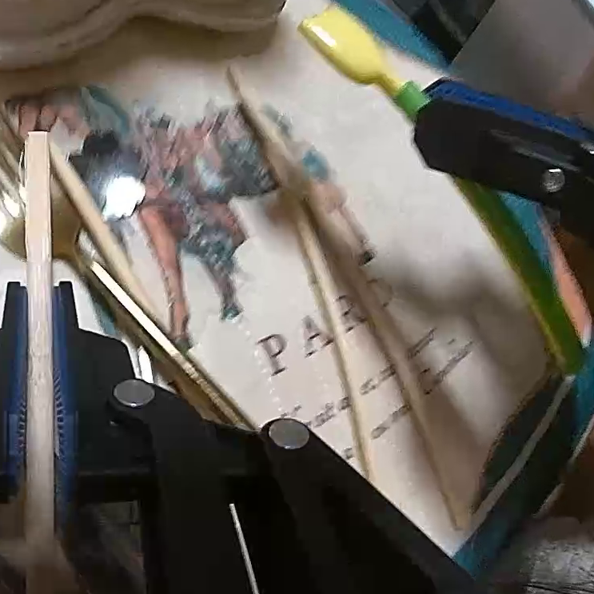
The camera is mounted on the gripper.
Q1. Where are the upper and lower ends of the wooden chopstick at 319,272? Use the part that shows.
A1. 235,65 and 369,487

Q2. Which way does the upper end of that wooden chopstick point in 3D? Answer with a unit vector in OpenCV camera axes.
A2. [-0.31, -0.93, 0.20]

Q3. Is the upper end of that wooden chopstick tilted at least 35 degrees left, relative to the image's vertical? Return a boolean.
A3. false

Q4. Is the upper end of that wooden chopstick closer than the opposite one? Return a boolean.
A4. false

